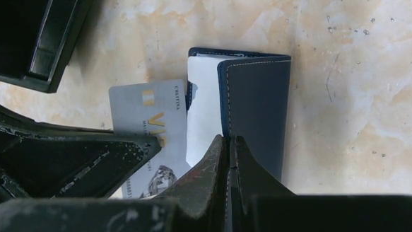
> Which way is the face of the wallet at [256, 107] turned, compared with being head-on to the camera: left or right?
right
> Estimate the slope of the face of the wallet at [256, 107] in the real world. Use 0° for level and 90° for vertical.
81 degrees
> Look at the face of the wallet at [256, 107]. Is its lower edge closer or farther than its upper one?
farther
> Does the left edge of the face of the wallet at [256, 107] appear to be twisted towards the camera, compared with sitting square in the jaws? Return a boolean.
true
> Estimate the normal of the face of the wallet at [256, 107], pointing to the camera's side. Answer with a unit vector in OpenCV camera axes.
(0.74, 0.16, -0.65)
